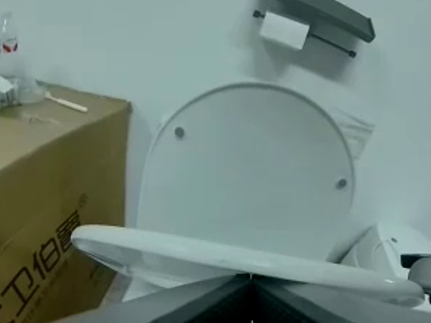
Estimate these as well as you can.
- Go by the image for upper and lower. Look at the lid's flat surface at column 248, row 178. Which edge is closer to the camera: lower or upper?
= Upper.
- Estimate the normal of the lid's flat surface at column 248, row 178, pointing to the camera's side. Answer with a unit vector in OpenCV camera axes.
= [-0.13, 0.28, -0.95]
